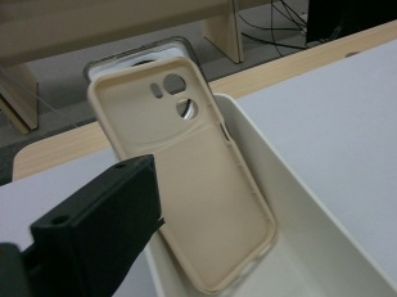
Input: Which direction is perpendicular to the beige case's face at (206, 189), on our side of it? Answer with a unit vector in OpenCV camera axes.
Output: [0.29, -0.13, -0.95]
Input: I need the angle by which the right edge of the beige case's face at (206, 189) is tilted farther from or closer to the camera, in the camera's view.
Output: 18 deg farther from the camera
